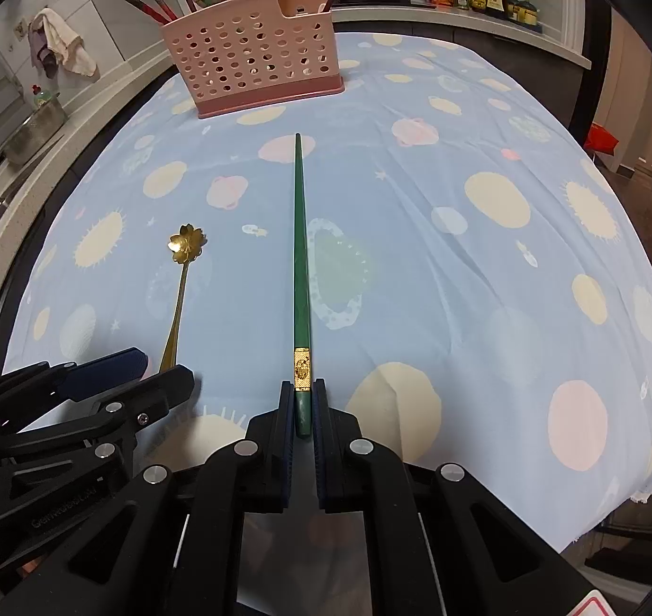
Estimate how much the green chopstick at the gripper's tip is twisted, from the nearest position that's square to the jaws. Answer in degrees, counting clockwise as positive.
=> -2
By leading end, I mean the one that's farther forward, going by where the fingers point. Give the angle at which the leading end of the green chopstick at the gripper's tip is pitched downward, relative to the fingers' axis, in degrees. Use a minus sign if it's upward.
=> -48
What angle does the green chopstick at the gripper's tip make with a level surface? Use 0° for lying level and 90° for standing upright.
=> 3°
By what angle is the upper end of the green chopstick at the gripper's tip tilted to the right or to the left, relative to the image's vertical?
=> to the left by 1°
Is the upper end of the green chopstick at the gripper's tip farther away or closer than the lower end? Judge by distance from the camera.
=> farther away
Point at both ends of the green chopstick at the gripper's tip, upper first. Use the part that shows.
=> (298, 133) and (304, 438)
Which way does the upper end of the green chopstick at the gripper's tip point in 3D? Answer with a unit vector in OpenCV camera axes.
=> [-0.06, -0.87, 0.48]
